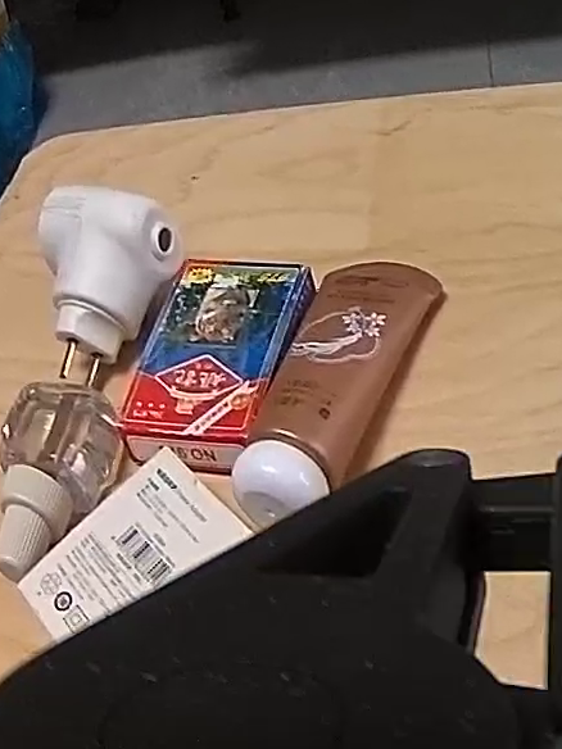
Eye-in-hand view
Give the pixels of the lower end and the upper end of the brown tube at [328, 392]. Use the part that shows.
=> [254, 530] and [409, 257]
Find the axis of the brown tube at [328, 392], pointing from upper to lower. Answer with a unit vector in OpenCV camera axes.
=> [-0.44, 0.62, -0.65]
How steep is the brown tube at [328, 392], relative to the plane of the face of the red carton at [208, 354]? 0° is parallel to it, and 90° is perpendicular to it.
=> 9°
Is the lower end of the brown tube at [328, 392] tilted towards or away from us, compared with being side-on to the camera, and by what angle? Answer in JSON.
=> {"direction": "towards", "degrees": 43}
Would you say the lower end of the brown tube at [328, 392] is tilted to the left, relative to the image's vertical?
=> Yes
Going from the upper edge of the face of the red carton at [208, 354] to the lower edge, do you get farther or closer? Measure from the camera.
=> Closer
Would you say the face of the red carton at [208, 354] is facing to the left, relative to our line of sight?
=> Yes
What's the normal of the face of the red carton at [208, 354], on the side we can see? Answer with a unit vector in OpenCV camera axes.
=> [-0.27, -0.67, -0.69]
